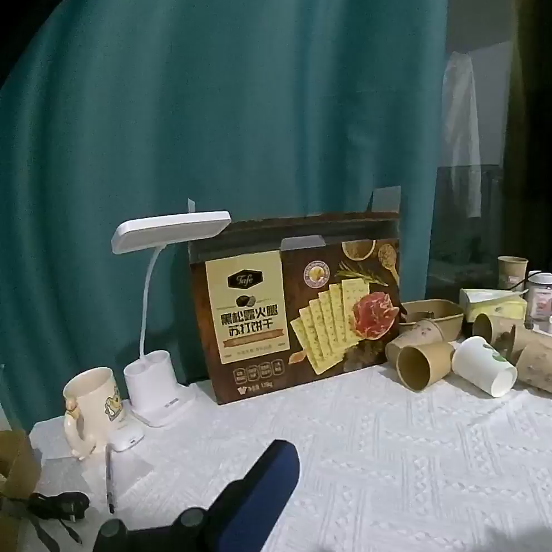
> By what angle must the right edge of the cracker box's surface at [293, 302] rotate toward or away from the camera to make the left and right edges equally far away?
Turn it 14° toward the camera.
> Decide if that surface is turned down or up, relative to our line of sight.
Down.
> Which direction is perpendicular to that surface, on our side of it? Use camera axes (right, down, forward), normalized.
(0.18, 0.15, -0.97)
